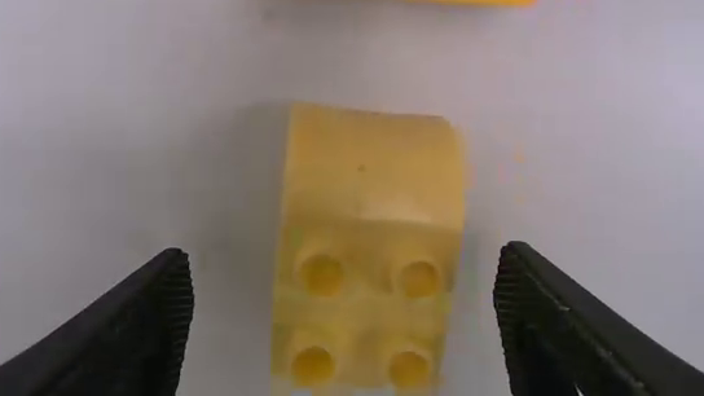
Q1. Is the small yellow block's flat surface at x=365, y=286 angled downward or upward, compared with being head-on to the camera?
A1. Down

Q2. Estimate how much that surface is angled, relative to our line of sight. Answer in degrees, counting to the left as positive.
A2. -6

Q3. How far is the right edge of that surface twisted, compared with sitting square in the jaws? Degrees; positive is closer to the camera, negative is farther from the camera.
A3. -4

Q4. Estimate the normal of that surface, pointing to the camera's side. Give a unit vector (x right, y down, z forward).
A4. [0.08, 0.30, -0.95]

